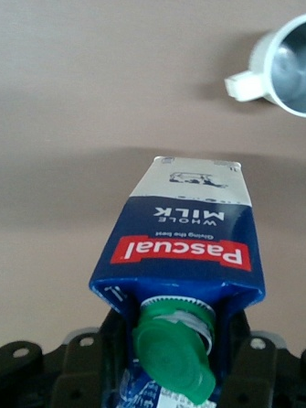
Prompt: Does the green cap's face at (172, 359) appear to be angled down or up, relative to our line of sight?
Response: down

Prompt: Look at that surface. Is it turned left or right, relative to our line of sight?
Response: left

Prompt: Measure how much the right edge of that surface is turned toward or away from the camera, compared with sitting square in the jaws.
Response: toward by 17°

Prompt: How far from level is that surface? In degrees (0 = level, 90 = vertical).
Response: 23°

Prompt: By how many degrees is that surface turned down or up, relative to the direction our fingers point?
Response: down by 4°

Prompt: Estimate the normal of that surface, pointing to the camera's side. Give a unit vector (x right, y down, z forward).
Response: x=-0.42, y=0.18, z=-0.89

